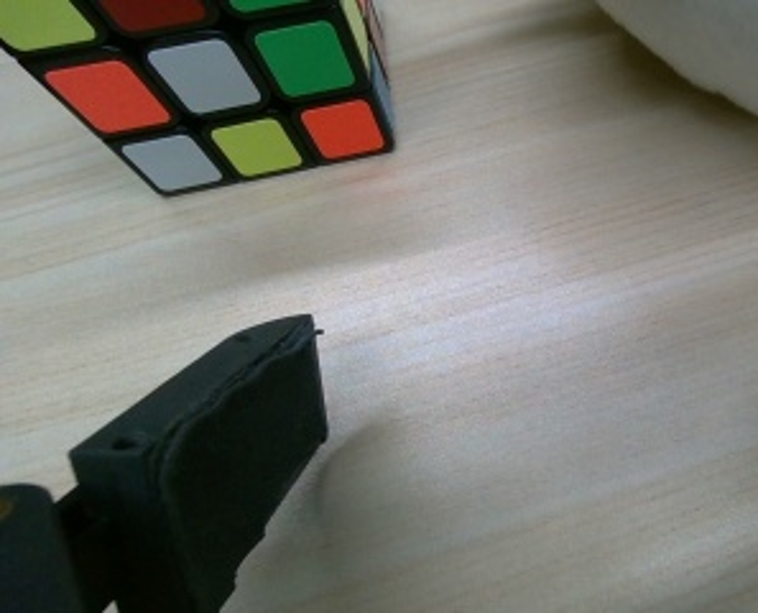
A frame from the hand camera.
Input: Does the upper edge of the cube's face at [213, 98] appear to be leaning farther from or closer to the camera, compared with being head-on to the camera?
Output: closer
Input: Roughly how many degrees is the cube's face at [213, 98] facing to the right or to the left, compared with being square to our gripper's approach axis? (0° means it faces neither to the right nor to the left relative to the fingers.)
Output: right by 13 degrees
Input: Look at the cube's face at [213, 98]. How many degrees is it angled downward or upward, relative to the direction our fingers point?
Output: down by 43 degrees
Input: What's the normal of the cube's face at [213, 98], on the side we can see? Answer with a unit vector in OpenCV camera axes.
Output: x=0.02, y=0.86, z=-0.52
